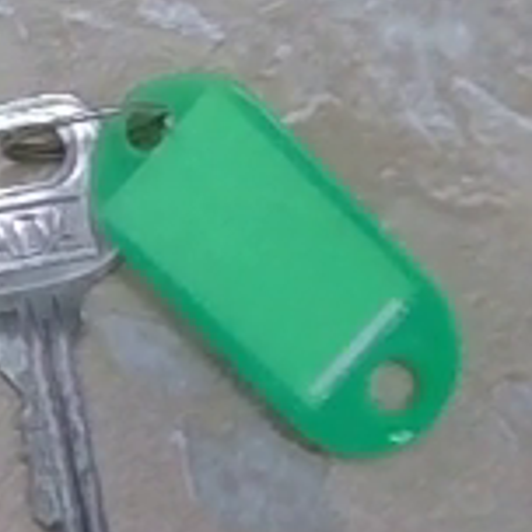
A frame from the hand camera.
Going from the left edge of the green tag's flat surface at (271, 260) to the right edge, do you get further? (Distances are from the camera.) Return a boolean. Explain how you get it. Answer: Normal (right, down, forward): x=0.20, y=0.00, z=-0.98
Result: True
